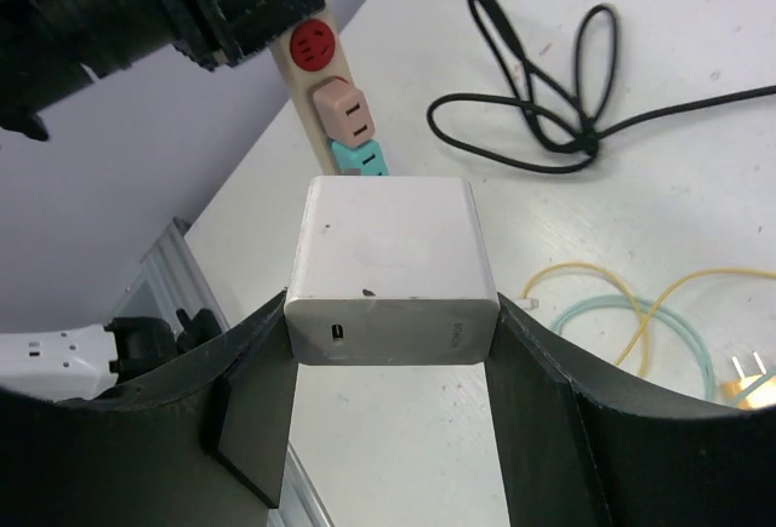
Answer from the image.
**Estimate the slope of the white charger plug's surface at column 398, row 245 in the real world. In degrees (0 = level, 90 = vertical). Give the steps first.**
Normal (right, down, forward): [0.02, -0.69, -0.72]
Up: [-0.53, -0.27, -0.80]
Result: 41°.

